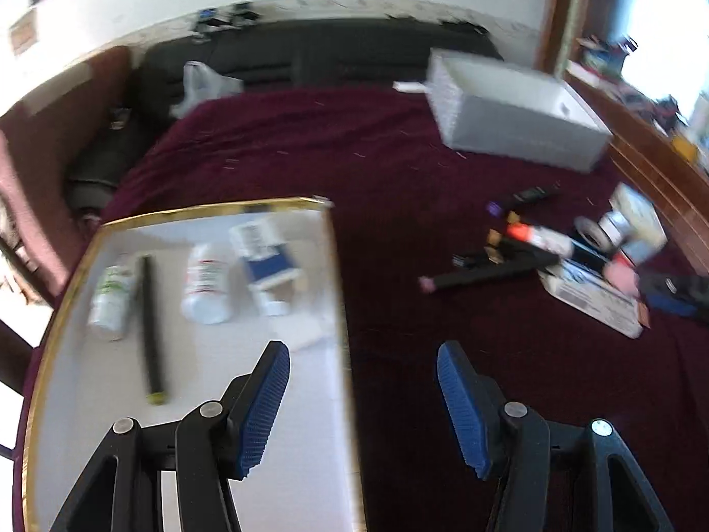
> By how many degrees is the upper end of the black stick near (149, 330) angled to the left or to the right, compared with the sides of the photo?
5 degrees to the left.
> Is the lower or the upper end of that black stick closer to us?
The lower end.
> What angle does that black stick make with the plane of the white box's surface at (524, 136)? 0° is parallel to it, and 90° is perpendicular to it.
60 degrees.
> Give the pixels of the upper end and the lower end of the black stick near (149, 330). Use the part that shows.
(147, 255) and (160, 404)
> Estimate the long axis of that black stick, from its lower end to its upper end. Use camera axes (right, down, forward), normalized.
x=-0.45, y=-0.68, z=0.58
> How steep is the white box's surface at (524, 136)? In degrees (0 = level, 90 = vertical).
79 degrees.
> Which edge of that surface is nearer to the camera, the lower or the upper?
The upper edge.
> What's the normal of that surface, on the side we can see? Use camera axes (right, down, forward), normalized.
x=-0.02, y=0.87, z=-0.50
